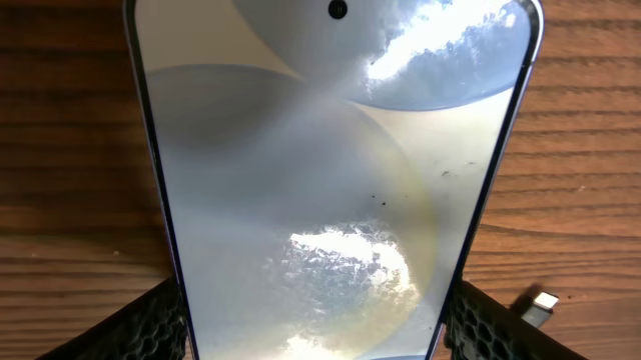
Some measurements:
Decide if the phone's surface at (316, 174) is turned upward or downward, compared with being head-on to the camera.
down
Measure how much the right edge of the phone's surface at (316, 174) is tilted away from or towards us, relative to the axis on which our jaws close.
4° away
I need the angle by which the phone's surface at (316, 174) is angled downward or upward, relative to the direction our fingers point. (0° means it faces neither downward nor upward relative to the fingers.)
1° down
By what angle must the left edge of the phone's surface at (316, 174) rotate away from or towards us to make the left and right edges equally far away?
turn it 3° away from us
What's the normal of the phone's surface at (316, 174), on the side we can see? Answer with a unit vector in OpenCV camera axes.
(0.06, 0.46, -0.89)
